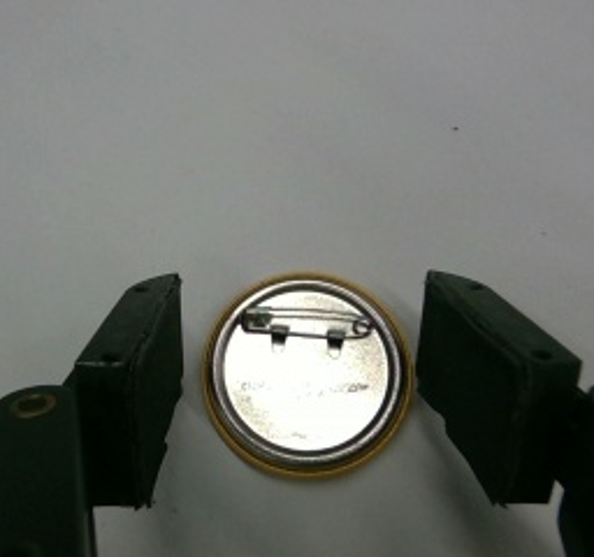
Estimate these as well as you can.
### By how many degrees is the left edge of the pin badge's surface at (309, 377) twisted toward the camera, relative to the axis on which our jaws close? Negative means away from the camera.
-3

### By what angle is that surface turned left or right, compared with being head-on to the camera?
right by 3°

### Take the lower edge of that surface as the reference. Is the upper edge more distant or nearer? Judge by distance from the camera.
more distant

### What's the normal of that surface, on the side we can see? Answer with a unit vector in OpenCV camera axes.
[0.03, -0.44, -0.90]

